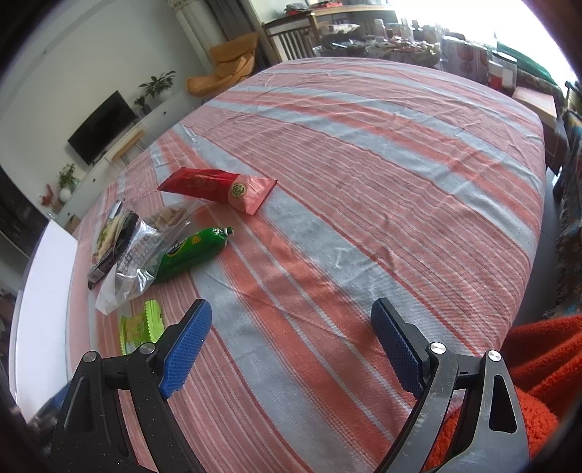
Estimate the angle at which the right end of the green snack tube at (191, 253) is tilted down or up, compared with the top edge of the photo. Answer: Up by 32°.
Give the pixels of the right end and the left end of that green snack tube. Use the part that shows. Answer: (232, 228) and (151, 279)
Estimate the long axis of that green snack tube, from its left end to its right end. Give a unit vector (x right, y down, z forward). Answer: [0.88, -0.48, -0.04]
